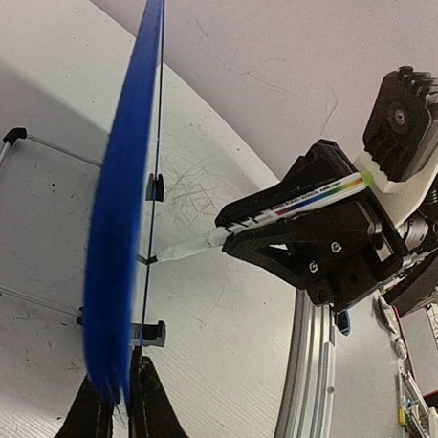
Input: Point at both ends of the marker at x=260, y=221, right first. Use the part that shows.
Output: x=371, y=175 and x=147, y=261
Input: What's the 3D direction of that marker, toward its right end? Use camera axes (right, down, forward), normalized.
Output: x=0.94, y=-0.34, z=0.10
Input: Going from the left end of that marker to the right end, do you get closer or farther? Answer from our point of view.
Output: farther
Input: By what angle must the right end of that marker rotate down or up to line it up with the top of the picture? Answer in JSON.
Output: {"turn": "down", "degrees": 21}
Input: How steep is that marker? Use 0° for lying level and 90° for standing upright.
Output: 52°
